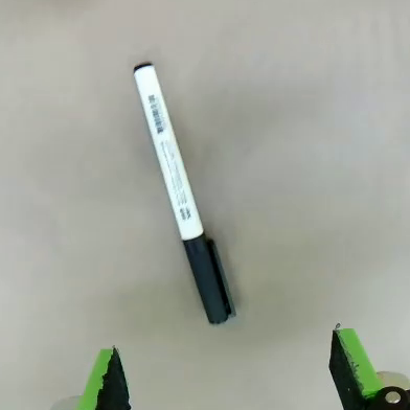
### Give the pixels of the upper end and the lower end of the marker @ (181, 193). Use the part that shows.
(140, 64) and (221, 322)

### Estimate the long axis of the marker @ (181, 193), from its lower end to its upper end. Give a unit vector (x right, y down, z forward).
(-0.29, -0.95, -0.14)

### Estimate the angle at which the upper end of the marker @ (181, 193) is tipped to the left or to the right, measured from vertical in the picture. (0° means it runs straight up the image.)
Left by 17°.

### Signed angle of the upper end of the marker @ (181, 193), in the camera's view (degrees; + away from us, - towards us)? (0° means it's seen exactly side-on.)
-6

